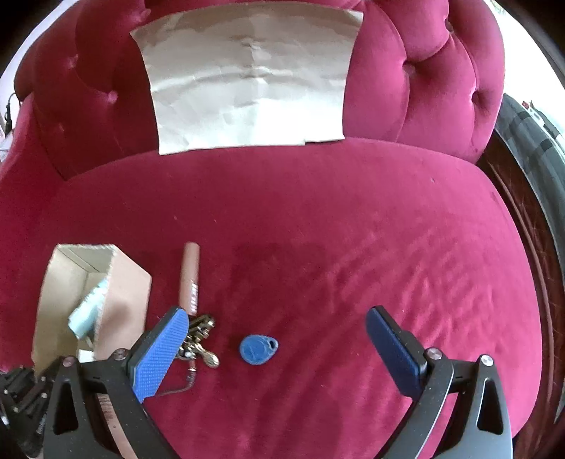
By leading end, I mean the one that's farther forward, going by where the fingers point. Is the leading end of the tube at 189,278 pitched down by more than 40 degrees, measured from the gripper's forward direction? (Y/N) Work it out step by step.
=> Ends: upper 192,242; lower 187,315
Axis, lower to upper (right, down, forward): (-0.08, -0.86, 0.51)
Fingers: (-0.02, -0.19, 0.98)
Result: N
